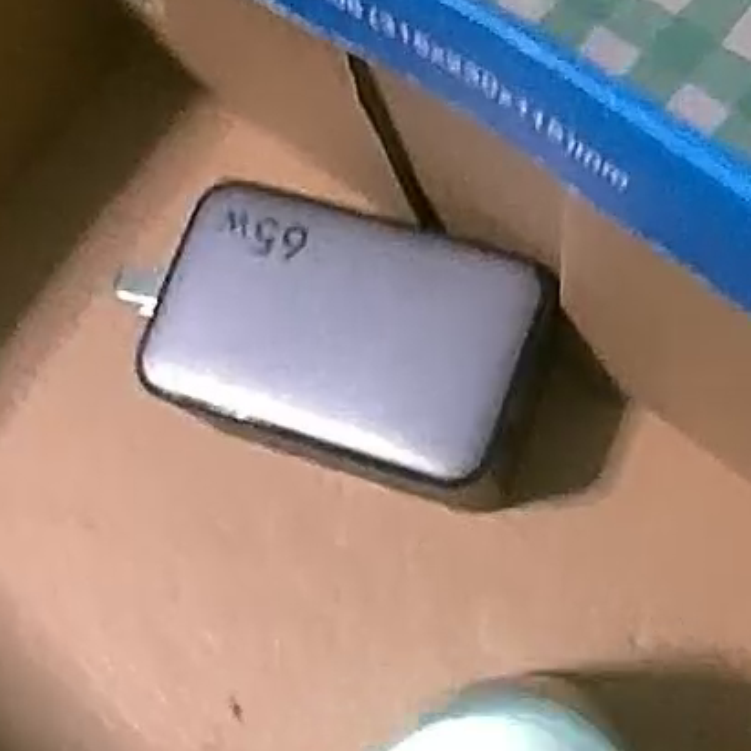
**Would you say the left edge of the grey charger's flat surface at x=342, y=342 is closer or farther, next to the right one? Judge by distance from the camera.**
farther

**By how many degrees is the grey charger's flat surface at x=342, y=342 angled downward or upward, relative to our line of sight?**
14° upward

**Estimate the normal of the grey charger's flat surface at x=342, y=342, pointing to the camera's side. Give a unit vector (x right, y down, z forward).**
x=-0.19, y=-0.21, z=-0.96

